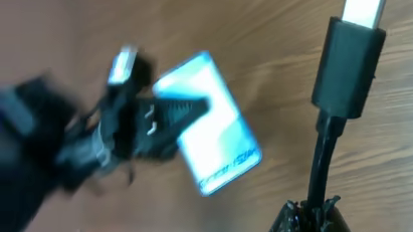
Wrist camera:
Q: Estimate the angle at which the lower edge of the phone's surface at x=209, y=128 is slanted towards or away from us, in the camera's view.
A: 11 degrees towards
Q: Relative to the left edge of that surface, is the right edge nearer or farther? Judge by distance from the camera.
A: nearer
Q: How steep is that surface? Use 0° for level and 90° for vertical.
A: 29 degrees
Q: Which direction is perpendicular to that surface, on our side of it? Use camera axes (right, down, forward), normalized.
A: (-0.38, -0.22, -0.90)
